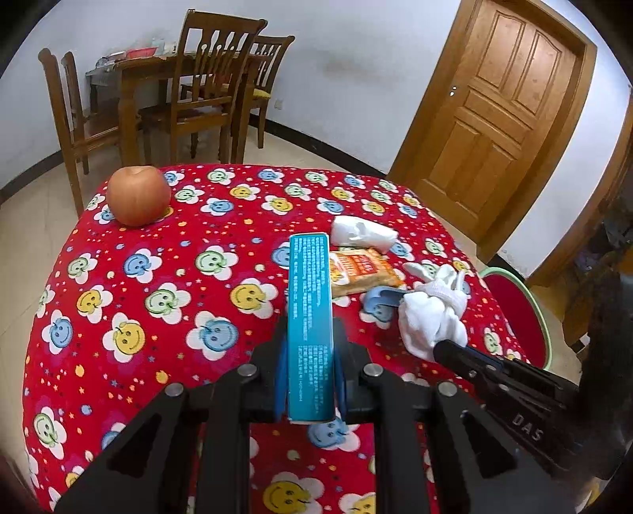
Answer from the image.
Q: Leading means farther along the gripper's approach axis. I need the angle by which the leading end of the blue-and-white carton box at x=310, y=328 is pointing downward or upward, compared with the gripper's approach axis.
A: 48 degrees upward
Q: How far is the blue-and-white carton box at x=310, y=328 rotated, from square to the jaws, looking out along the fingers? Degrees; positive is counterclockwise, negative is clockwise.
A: 1
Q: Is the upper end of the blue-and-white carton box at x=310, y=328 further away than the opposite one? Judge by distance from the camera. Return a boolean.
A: true
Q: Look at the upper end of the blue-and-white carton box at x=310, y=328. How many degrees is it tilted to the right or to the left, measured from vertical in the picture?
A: 0 degrees
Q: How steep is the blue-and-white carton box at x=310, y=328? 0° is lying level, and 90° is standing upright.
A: 17 degrees
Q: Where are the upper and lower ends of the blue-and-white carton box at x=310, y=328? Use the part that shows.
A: x=310, y=232 and x=311, y=423
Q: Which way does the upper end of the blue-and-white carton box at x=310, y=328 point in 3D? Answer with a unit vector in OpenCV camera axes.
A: x=-0.01, y=-0.89, z=0.46
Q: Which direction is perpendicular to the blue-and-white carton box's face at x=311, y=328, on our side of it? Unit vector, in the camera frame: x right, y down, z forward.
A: x=-0.05, y=-0.46, z=-0.89
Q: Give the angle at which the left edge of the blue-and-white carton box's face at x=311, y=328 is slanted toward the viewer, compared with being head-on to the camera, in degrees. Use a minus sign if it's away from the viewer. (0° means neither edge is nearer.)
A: -4
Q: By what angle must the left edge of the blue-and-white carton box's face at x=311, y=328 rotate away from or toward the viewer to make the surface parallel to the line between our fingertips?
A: turn it 4 degrees toward the viewer
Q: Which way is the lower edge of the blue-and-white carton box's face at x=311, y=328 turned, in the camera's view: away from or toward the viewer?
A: toward the viewer
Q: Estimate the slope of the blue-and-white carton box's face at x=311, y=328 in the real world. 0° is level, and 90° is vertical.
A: 25 degrees
